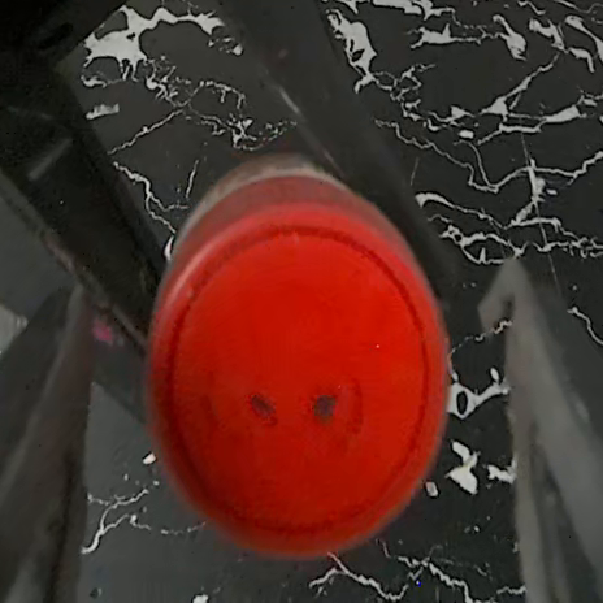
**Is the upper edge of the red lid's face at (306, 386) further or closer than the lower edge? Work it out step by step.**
Normal (right, down, forward): x=0.02, y=0.41, z=-0.91
Result: Closer

